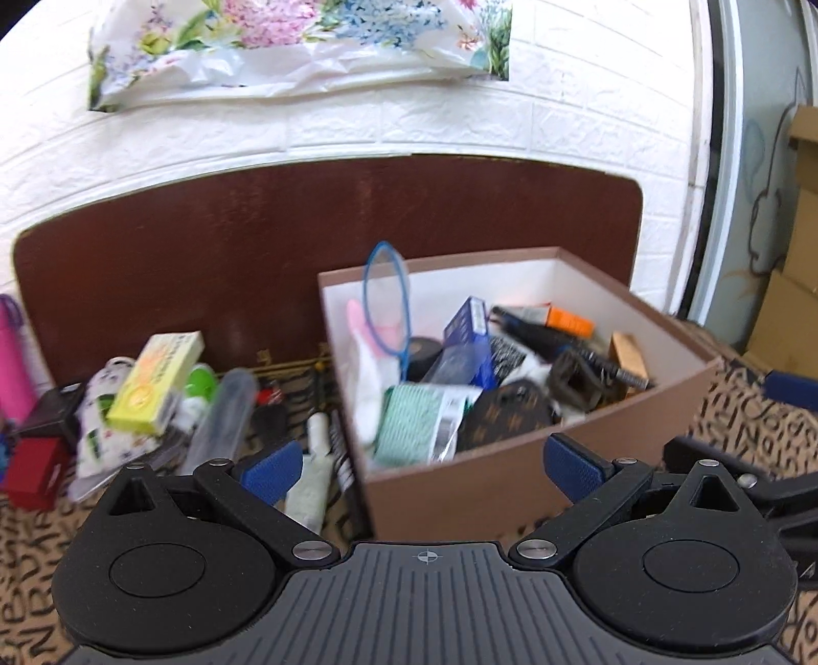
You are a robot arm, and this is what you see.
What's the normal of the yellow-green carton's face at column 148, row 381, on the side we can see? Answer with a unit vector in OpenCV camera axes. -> x=0.00, y=-0.76, z=-0.65
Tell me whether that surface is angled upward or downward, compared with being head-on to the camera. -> Upward
